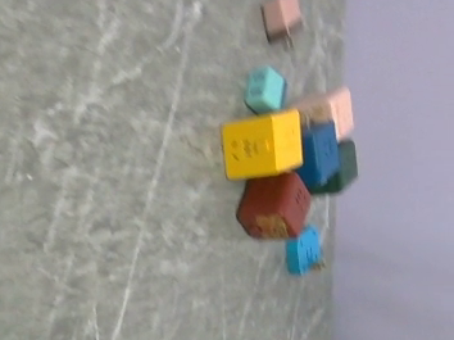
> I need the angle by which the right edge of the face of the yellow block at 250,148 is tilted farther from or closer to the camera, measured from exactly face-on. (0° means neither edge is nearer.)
30 deg closer.
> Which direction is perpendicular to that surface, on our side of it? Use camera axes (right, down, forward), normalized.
x=-0.53, y=0.08, z=-0.85
